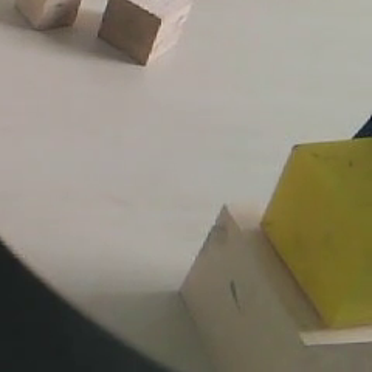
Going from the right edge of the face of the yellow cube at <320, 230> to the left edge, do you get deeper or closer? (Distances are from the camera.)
Deeper
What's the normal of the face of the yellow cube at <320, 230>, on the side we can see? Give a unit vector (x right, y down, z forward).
[-0.88, 0.06, -0.47]
